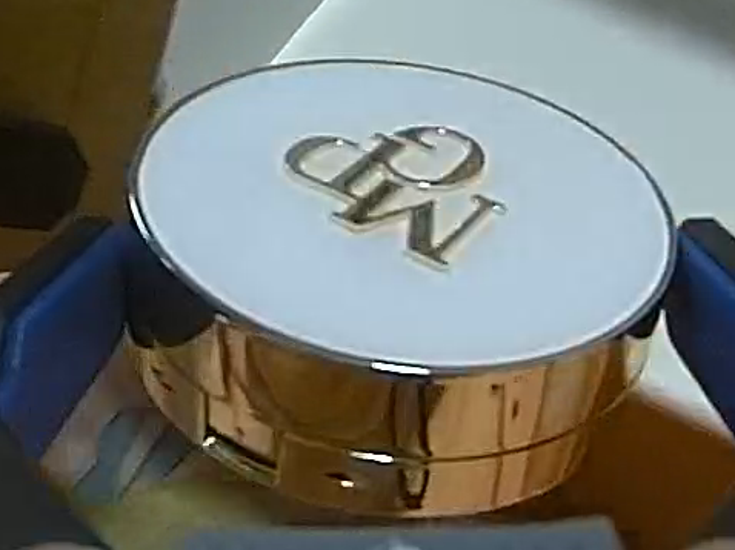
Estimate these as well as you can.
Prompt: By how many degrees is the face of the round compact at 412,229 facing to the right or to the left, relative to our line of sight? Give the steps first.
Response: Normal (right, down, forward): x=0.06, y=-0.73, z=-0.68
Result: 8° right

